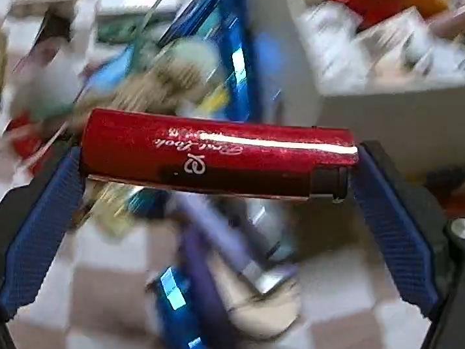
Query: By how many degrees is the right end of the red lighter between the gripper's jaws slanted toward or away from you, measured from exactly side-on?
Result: 3 degrees toward
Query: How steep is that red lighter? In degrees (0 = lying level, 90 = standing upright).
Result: 6 degrees
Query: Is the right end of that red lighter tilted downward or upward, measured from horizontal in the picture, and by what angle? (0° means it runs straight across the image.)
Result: 7 degrees down
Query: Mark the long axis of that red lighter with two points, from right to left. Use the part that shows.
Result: (x=356, y=170) and (x=81, y=137)
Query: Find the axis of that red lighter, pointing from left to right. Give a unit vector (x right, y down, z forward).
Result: [0.99, 0.12, -0.01]
